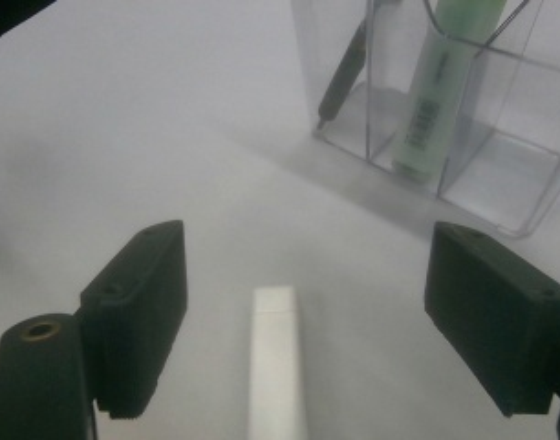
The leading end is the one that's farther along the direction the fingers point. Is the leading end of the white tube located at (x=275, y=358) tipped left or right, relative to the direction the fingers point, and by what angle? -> left by 1 degree
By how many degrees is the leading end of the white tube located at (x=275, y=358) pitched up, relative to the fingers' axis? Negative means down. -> 36
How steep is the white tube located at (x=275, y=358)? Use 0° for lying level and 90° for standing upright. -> 2 degrees
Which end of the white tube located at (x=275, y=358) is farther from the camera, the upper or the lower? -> upper
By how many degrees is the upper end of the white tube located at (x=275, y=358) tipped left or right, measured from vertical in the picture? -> left by 1 degree
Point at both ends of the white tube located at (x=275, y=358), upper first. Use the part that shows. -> (x=273, y=287) and (x=277, y=439)
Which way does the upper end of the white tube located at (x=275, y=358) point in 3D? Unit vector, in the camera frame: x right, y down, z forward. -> [-0.03, -0.81, 0.58]
